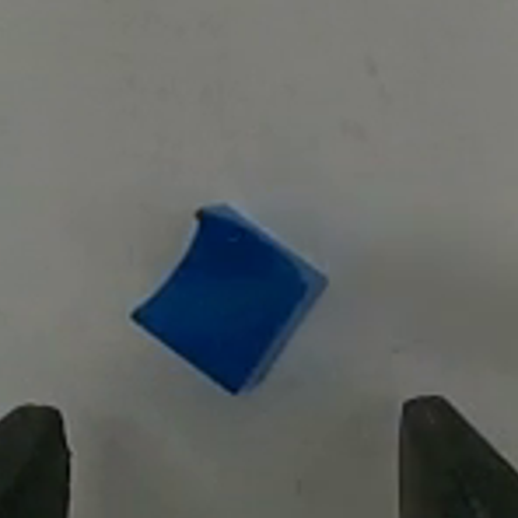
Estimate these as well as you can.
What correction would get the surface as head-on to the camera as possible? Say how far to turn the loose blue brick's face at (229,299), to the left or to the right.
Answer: turn it right by 20 degrees
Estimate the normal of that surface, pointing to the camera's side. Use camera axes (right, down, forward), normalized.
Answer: [-0.33, -0.07, -0.94]
